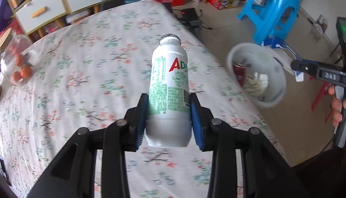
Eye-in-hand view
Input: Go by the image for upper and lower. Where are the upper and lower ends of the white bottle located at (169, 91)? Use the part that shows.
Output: (169, 34) and (168, 147)
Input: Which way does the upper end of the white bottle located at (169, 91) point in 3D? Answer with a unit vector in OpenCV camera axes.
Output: x=0.00, y=-0.94, z=0.33
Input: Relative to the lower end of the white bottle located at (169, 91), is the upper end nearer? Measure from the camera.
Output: no
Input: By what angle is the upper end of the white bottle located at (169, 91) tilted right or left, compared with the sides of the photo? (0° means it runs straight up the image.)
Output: 1° right
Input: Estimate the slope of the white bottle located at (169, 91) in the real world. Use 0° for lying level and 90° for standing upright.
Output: 2°
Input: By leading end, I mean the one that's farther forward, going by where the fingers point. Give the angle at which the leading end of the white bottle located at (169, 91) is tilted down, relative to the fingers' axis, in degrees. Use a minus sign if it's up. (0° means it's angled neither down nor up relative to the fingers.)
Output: -40
